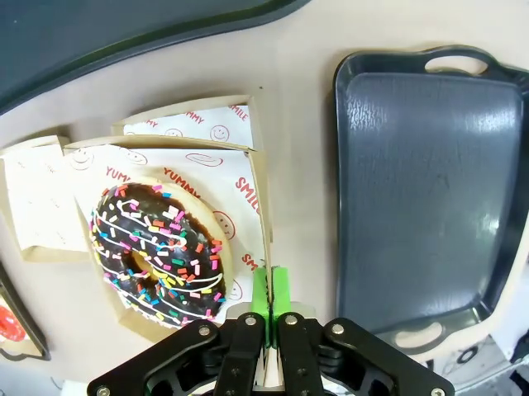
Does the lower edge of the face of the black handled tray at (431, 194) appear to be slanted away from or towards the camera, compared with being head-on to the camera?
Away
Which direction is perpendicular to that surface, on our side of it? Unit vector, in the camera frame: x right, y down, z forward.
[0.05, 0.38, -0.92]
